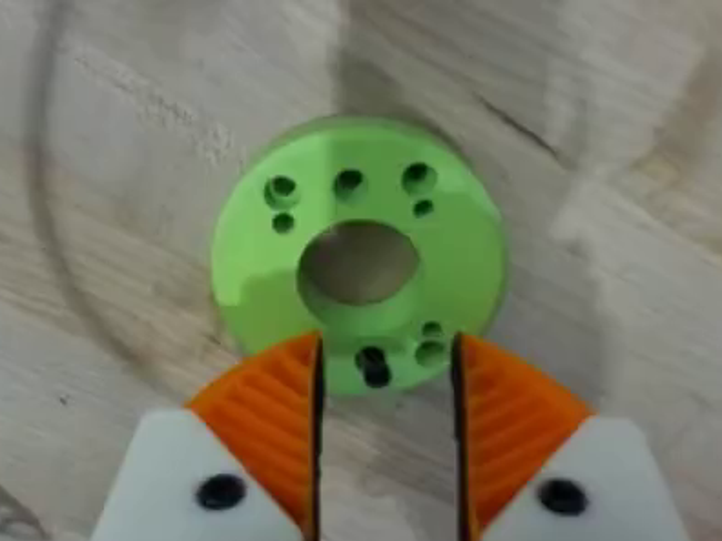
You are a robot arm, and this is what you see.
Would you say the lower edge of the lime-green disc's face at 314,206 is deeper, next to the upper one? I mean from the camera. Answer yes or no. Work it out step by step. Normal (right, down, forward): (0.01, 0.42, -0.91)
Result: Yes.
